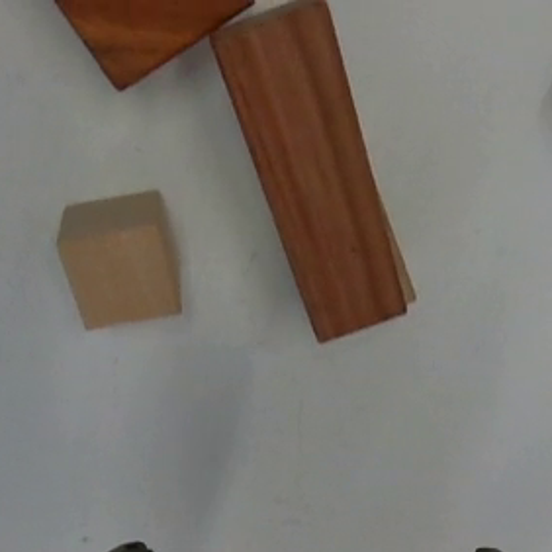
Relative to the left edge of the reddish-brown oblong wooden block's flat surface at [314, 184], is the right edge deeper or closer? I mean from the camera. deeper
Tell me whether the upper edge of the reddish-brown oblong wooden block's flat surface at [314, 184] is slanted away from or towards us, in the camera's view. towards us
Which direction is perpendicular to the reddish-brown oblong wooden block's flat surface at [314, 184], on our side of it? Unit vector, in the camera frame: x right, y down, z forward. (0.12, 0.39, -0.91)
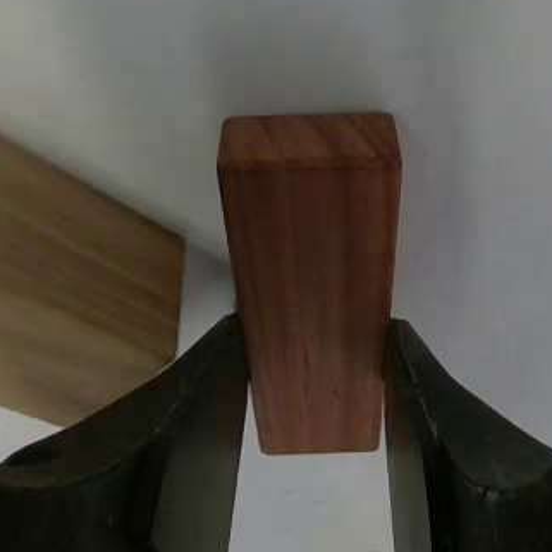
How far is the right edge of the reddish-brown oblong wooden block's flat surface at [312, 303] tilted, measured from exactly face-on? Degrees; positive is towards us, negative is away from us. 3
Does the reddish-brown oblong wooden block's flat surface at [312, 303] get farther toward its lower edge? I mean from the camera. yes
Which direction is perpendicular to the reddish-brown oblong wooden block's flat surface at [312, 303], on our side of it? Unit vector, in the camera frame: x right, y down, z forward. (-0.07, 0.72, -0.69)
